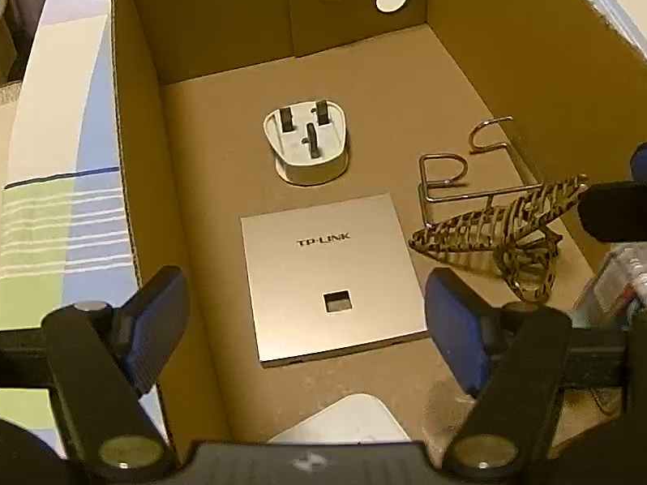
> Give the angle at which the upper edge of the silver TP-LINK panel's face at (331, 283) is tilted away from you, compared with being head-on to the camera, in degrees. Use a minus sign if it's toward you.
28
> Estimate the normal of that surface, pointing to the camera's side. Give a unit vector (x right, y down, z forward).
x=-0.03, y=-0.53, z=-0.85
